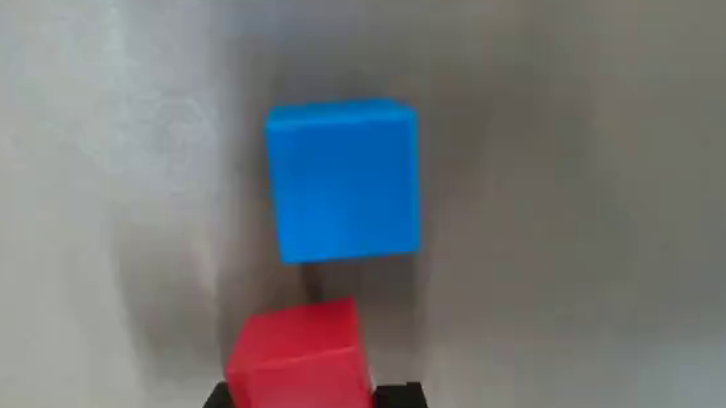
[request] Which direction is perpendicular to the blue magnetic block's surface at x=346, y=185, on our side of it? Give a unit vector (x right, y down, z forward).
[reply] [0.12, 0.27, -0.96]
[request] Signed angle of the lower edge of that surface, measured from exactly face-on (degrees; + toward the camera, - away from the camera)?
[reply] -14
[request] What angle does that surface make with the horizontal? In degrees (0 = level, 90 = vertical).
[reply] 0 deg
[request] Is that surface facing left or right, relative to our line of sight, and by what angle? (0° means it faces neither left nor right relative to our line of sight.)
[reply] right by 5 deg
